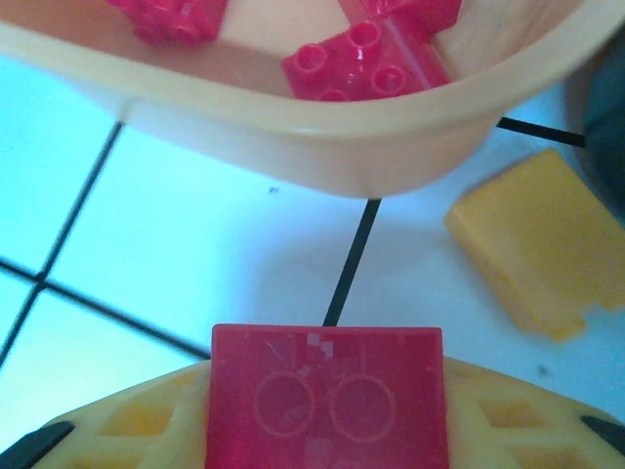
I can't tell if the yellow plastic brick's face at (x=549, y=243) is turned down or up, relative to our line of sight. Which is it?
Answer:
Up
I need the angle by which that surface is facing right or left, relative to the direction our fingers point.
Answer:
Left by 11 deg
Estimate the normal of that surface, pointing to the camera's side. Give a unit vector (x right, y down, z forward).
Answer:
x=-0.17, y=-0.23, z=-0.96
